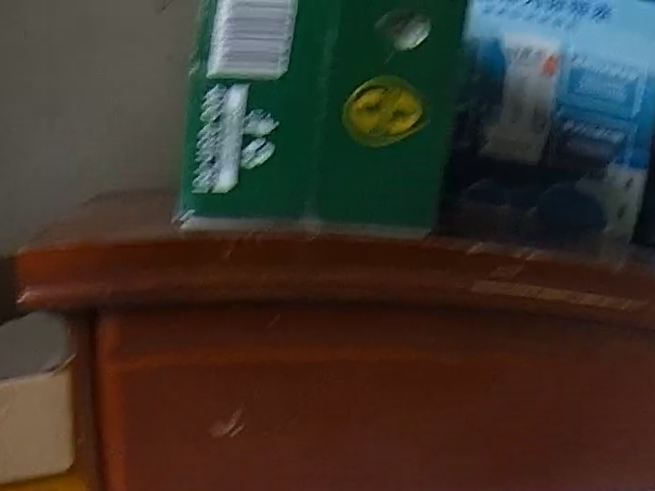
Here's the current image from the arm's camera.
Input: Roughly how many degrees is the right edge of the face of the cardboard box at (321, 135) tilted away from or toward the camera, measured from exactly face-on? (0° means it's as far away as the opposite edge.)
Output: Away from the camera by 7°
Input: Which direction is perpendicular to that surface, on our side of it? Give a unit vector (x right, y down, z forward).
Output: (0.13, 0.13, -0.98)
